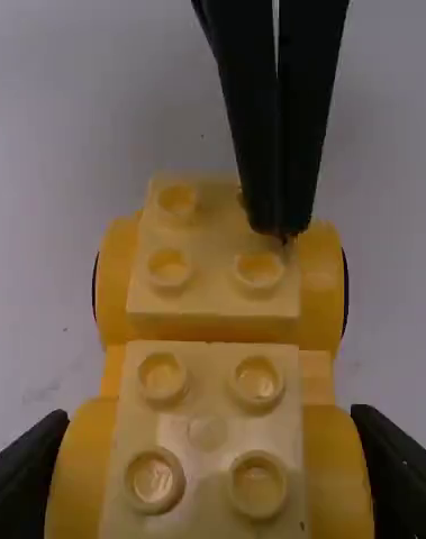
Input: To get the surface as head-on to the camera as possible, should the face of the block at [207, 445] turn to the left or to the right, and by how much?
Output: Turn it right by 3°.
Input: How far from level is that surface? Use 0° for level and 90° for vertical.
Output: 1°.
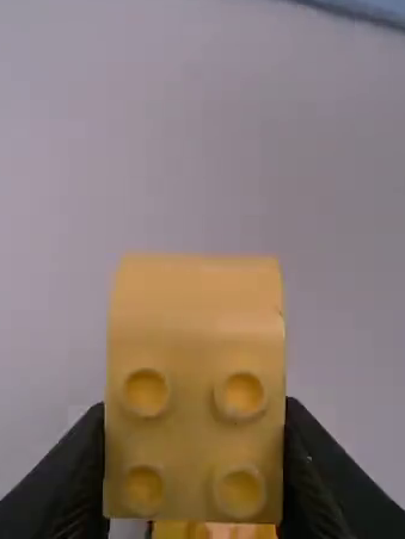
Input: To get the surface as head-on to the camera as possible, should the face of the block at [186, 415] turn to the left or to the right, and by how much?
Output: Turn it right by 5°.
